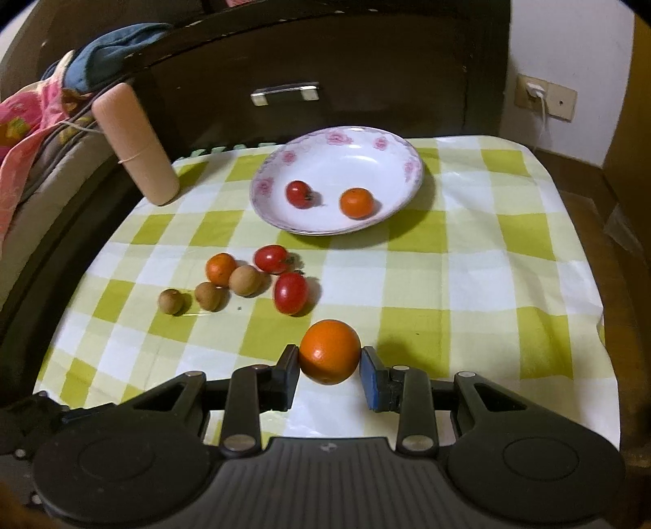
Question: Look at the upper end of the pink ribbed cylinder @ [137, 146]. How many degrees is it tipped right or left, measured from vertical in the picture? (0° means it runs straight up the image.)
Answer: left by 27°

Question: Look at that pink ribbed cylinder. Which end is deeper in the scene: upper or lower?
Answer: the lower end

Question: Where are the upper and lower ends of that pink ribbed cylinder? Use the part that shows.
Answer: [110, 89] and [169, 202]

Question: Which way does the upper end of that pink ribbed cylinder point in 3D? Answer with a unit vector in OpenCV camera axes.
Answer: [-0.13, -0.61, -0.78]

